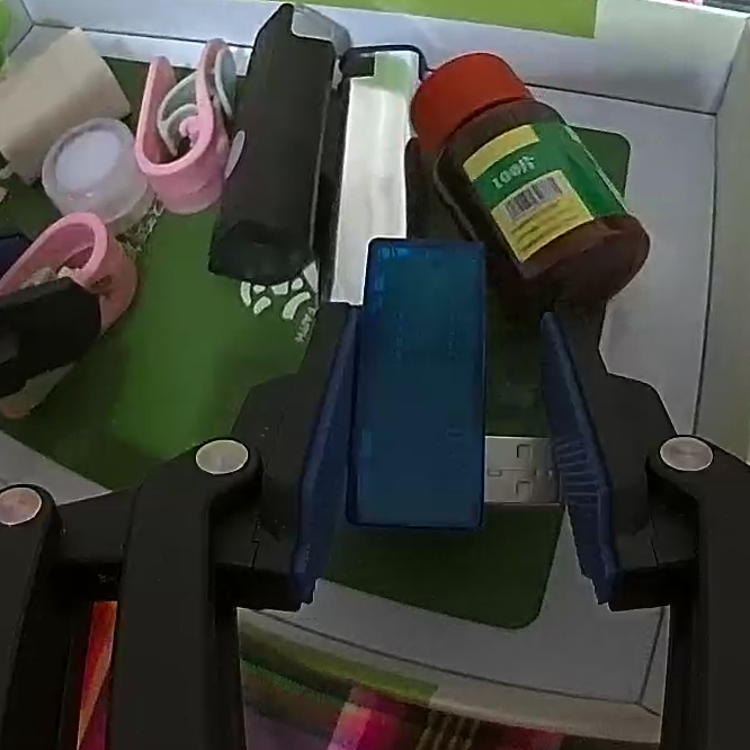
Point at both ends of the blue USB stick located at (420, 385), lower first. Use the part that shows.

(424, 530) and (417, 240)

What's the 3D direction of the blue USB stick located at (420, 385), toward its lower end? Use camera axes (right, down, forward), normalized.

x=0.00, y=0.98, z=-0.17

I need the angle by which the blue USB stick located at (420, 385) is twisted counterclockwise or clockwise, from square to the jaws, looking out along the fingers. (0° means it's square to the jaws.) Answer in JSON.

{"direction": "CCW", "degrees": 2}

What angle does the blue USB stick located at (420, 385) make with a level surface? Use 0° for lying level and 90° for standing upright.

11°

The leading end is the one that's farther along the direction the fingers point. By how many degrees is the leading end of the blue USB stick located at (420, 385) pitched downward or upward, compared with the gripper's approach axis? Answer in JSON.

{"direction": "up", "degrees": 47}

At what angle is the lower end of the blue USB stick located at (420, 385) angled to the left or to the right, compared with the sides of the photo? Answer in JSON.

{"direction": "right", "degrees": 1}

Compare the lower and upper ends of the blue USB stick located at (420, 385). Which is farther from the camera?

upper

